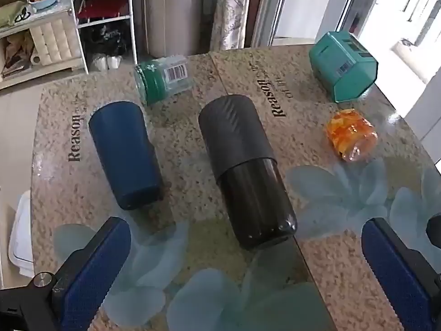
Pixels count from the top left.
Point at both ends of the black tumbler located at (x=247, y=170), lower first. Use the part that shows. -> (x=271, y=244) and (x=223, y=96)
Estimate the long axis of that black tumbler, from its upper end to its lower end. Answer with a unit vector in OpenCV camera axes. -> x=0.25, y=0.90, z=-0.37
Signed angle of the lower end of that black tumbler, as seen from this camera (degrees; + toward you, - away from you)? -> 21
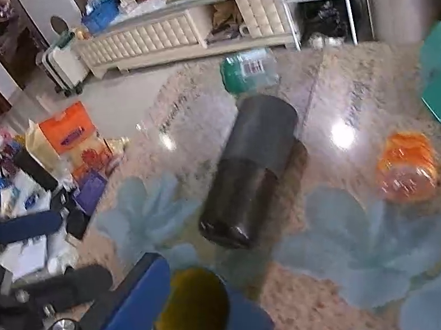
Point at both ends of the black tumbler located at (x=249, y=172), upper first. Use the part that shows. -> (x=279, y=98) and (x=222, y=246)
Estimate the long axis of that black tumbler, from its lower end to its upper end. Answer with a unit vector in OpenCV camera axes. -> x=0.37, y=-0.87, z=0.33
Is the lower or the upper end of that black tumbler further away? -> Upper
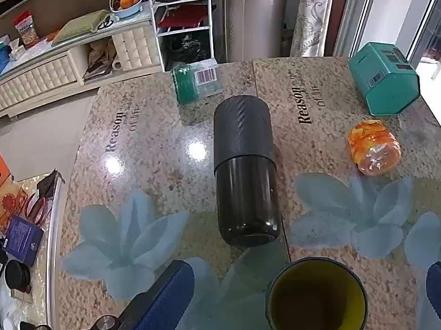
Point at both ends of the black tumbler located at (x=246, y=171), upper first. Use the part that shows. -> (x=243, y=94) and (x=251, y=247)
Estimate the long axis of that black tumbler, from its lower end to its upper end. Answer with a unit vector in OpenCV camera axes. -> x=-0.01, y=-0.90, z=0.43
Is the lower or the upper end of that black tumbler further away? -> Upper
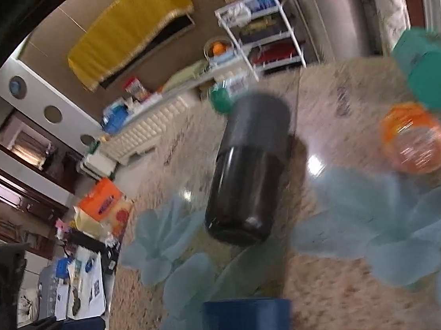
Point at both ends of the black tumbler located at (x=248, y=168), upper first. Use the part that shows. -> (x=265, y=93) and (x=235, y=245)
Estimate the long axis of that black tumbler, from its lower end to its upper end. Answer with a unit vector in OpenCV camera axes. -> x=0.19, y=-0.86, z=0.47
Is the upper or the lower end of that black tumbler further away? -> Upper
